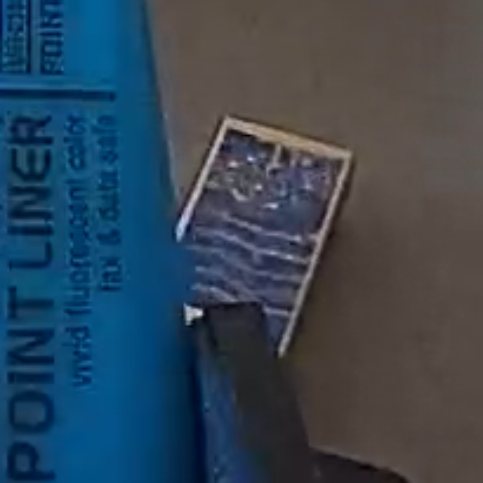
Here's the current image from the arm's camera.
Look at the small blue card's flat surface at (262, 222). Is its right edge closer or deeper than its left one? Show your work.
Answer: Normal (right, down, forward): (0.17, -0.56, -0.81)
Result: deeper
